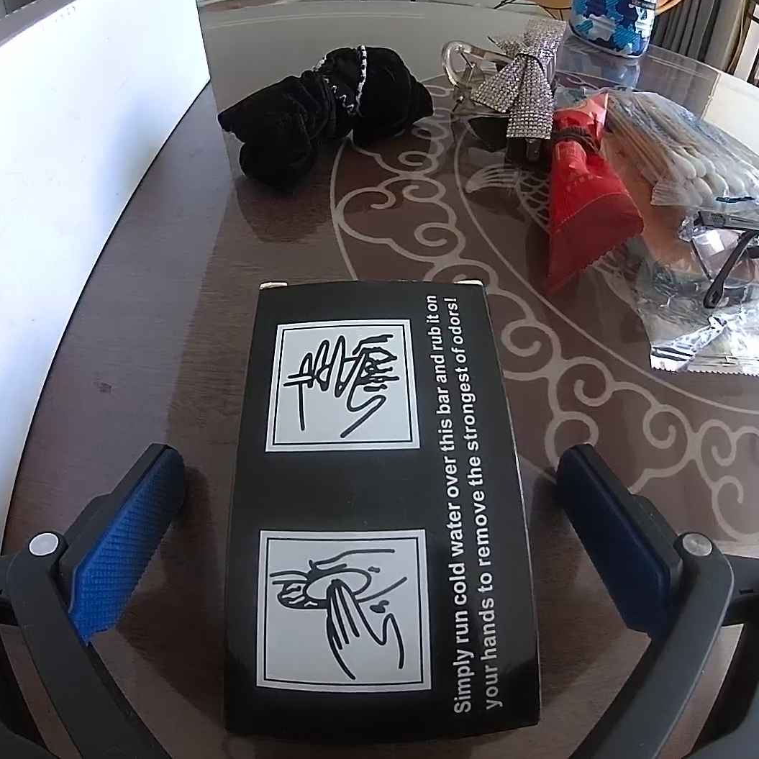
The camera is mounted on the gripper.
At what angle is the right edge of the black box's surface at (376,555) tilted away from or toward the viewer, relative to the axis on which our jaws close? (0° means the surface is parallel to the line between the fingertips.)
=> 3° toward
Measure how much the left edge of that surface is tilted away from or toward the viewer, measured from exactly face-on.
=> 1° away
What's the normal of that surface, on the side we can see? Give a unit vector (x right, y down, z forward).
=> (-0.01, -0.50, -0.87)
